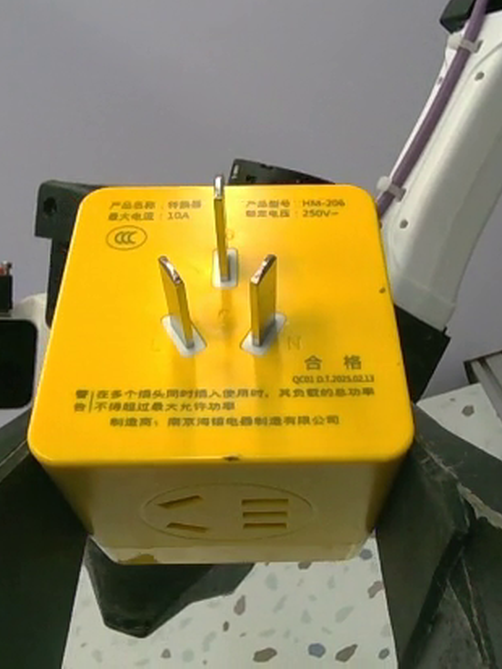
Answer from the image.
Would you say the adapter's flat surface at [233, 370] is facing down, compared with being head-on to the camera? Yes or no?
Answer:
No
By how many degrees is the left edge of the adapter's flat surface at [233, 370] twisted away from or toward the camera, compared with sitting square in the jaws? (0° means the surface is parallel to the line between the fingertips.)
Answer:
Away from the camera by 1 degree
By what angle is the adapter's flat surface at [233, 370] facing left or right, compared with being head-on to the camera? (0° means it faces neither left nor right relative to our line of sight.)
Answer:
Left by 3 degrees
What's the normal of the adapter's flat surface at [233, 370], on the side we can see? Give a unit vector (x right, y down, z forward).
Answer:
(-0.02, -0.55, -0.83)
